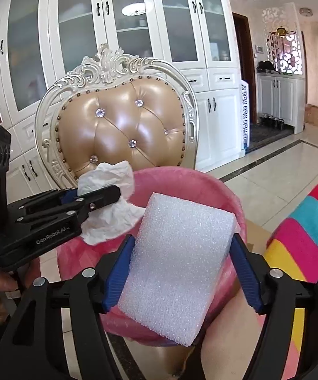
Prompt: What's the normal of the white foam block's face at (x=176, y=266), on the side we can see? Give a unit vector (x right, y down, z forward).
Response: x=-0.36, y=-0.32, z=-0.88

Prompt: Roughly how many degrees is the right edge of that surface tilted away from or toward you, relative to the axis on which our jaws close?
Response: 14 deg toward

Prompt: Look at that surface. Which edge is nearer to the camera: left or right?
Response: Right

